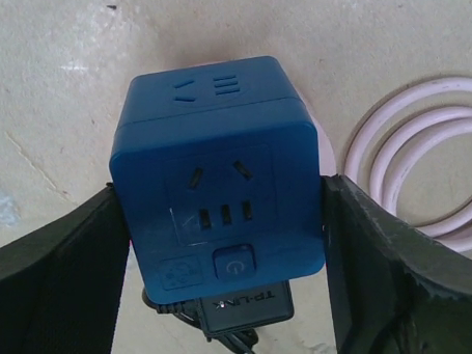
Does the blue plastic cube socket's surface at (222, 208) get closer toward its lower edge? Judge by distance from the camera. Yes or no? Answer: no
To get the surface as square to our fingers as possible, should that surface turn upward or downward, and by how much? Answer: turn it downward by 27 degrees
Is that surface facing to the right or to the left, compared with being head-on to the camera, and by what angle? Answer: to the right by 5 degrees
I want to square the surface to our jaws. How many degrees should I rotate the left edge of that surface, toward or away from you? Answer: turn it away from me by 8 degrees
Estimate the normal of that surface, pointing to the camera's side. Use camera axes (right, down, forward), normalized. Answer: x=0.10, y=0.49, z=-0.87
